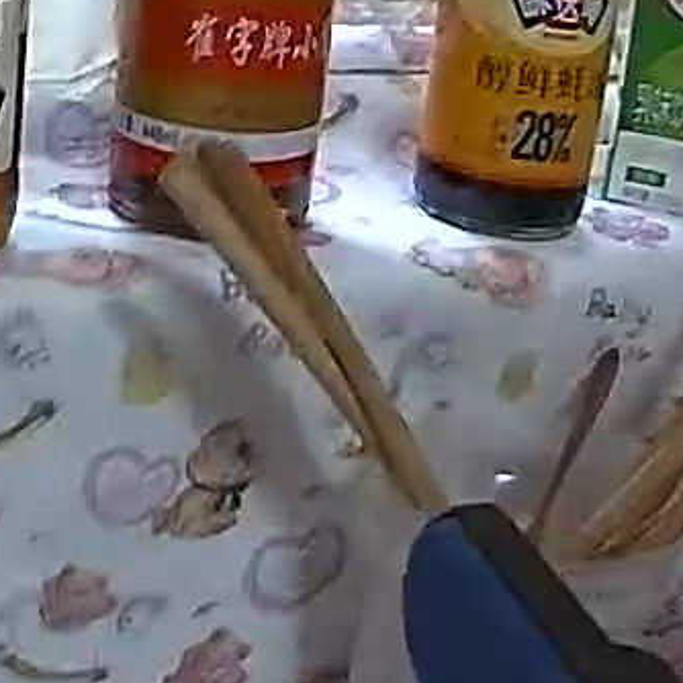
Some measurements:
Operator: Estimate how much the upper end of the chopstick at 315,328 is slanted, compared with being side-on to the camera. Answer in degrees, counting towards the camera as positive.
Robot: 36
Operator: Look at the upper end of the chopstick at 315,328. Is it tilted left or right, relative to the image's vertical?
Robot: Left
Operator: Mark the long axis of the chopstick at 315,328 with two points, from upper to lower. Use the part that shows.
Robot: 188,145 and 437,513
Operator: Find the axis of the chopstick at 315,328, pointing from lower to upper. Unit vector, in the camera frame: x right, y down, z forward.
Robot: x=-0.46, y=-0.67, z=-0.59
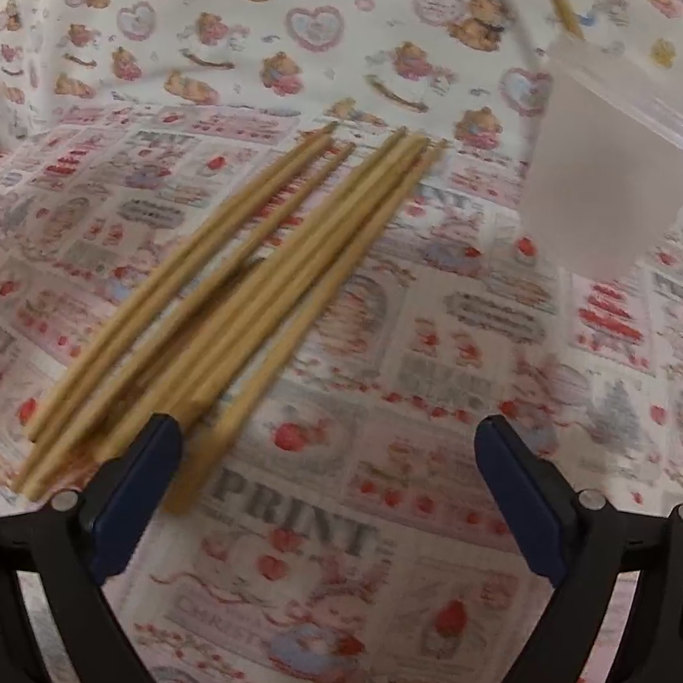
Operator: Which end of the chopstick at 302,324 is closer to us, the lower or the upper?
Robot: Lower
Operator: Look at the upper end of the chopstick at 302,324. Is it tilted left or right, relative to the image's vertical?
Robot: Right
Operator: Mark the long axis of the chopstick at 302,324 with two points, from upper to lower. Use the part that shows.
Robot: 441,139 and 166,509
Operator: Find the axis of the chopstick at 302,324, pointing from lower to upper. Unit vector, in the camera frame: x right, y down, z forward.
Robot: x=0.50, y=-0.75, z=0.44
